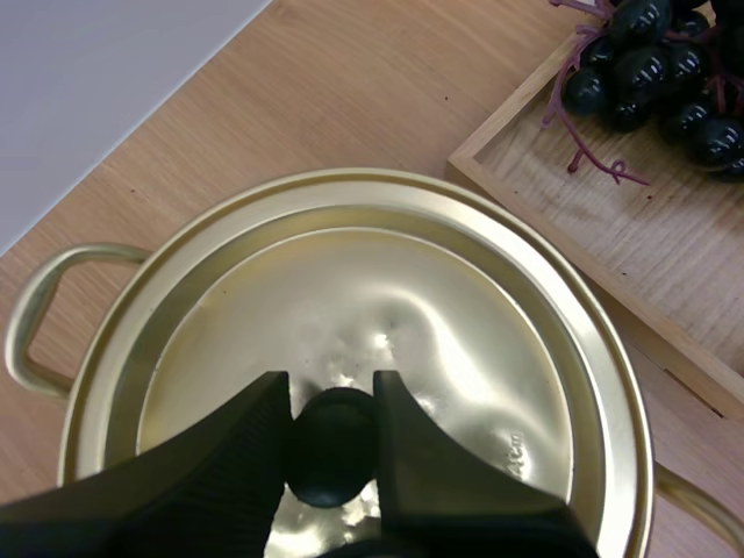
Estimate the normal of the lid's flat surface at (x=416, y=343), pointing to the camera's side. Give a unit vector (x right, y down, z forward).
x=-0.14, y=-0.18, z=-0.97
